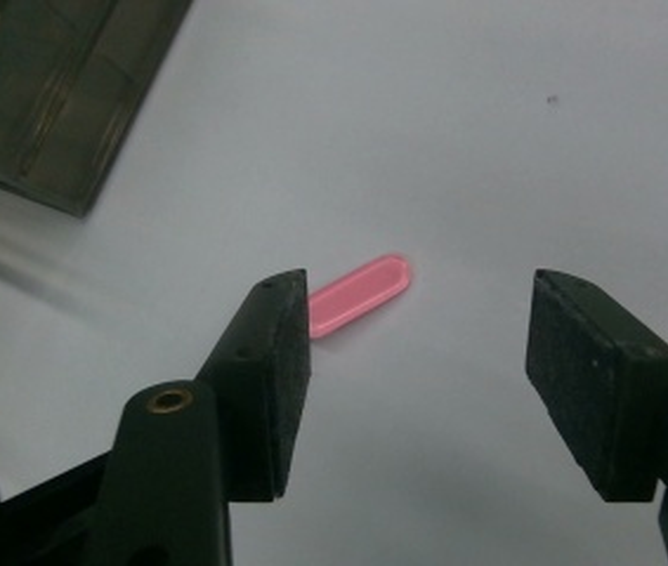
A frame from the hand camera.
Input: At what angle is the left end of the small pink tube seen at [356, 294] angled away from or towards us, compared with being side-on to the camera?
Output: 2° away from us.
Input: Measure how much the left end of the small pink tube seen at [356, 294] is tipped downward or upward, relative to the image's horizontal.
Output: 30° downward.
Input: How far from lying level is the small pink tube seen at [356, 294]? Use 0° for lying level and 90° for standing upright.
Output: 6°.
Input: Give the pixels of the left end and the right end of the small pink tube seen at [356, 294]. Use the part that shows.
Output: [303, 324] and [408, 264]
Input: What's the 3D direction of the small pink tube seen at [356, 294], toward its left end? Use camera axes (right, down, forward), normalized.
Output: [-0.87, 0.50, 0.06]
